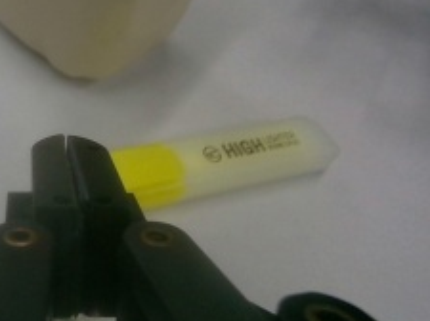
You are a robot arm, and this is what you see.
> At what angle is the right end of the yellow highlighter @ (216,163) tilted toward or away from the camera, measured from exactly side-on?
away by 42 deg
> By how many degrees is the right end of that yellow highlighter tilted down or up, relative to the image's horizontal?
up by 12 deg
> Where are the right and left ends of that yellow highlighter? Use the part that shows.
(335,138) and (117,183)
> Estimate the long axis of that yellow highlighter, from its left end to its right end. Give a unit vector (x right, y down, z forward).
x=0.75, y=-0.17, z=0.64
